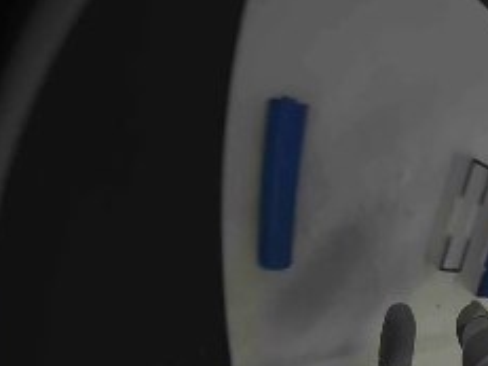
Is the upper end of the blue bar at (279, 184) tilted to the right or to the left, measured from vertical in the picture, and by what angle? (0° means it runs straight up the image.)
To the right by 4°
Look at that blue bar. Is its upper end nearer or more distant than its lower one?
Nearer
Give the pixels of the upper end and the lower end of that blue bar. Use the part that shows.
(288, 98) and (276, 269)
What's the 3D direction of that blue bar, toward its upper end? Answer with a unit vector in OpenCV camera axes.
x=0.02, y=-0.99, z=-0.17
